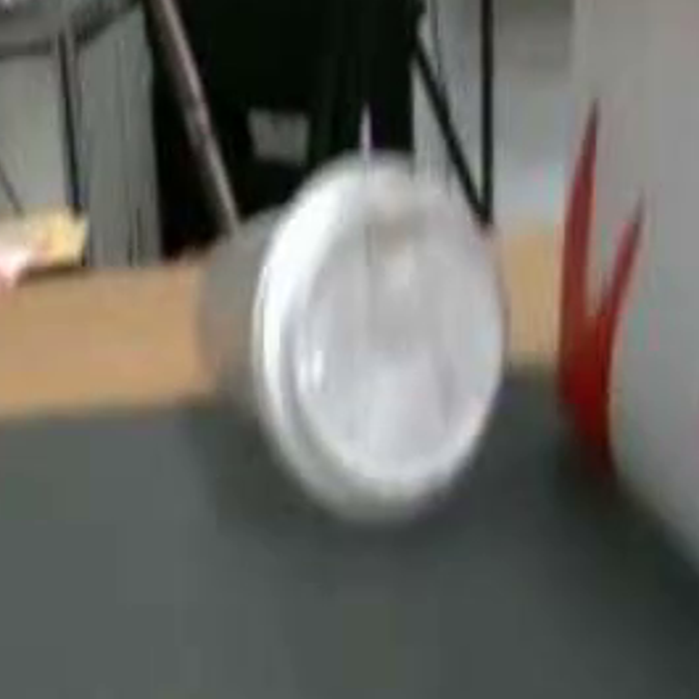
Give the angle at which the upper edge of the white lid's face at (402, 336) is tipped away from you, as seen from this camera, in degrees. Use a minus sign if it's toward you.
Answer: -4
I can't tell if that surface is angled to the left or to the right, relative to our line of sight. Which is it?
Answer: right
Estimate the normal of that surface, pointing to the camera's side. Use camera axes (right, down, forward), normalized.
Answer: [0.28, 0.08, -0.96]
